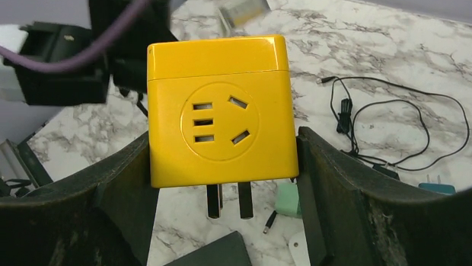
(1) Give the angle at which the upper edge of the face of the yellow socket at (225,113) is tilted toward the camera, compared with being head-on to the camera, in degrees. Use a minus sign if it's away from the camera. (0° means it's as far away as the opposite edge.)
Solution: -5
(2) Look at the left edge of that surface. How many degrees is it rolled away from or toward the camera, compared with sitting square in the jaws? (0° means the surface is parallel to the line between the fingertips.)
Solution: Toward the camera by 2 deg.
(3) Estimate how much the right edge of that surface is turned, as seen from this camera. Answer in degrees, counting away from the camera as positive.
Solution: -3
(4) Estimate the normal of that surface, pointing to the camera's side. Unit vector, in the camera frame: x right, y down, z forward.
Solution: x=-0.01, y=-0.02, z=-1.00
